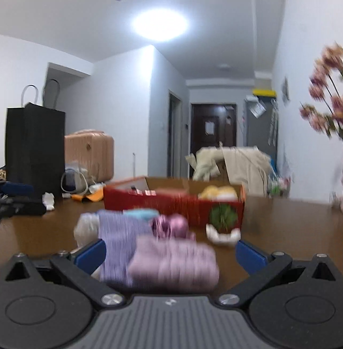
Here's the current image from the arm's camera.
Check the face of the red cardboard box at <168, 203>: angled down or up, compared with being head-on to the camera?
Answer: down
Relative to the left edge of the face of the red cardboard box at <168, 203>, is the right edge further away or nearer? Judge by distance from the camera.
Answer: nearer
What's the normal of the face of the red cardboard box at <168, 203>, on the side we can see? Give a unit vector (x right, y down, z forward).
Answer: x=-0.36, y=0.12, z=-0.92
